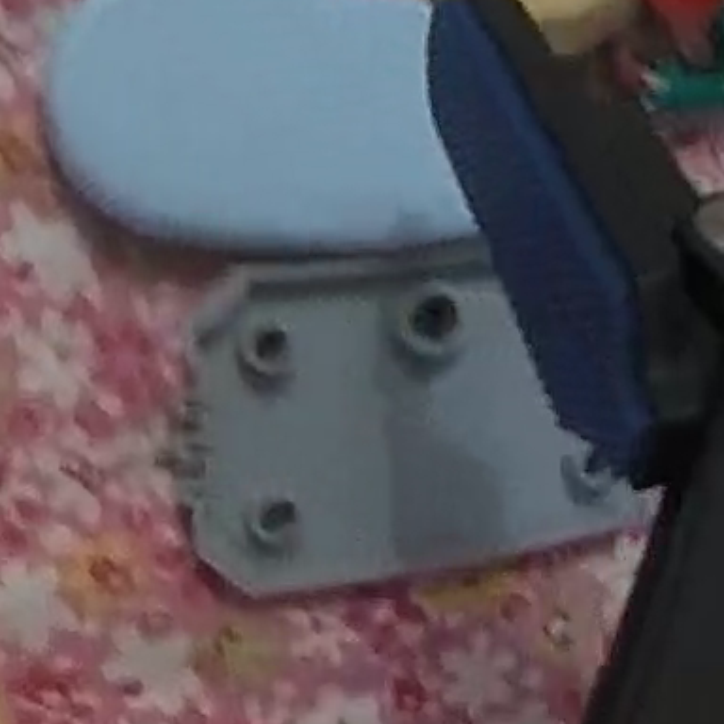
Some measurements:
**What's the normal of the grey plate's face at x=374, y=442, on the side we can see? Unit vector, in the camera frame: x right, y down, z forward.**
(0.29, -0.02, -0.96)

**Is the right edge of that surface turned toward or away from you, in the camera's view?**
Away from me.

